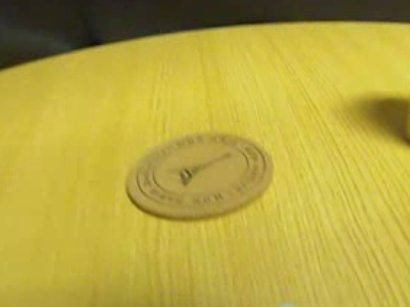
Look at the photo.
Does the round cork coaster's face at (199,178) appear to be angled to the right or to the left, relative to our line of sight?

Left.

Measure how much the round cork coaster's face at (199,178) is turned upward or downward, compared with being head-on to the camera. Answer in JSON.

{"direction": "up", "degrees": 53}

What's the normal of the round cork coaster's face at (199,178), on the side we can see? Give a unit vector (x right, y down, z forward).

(-0.11, -0.83, -0.54)

